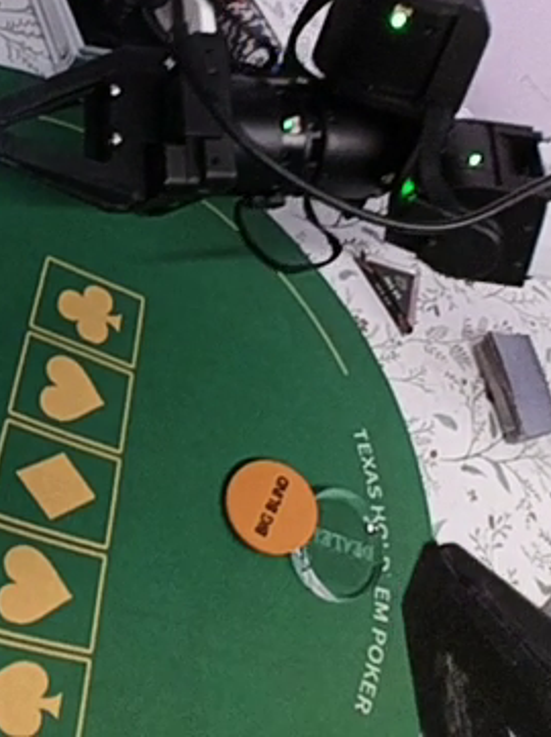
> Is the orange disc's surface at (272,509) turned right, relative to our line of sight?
Yes.
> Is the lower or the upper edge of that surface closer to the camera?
The lower edge.
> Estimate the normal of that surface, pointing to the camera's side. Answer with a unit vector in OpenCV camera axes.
[0.58, -0.43, -0.69]
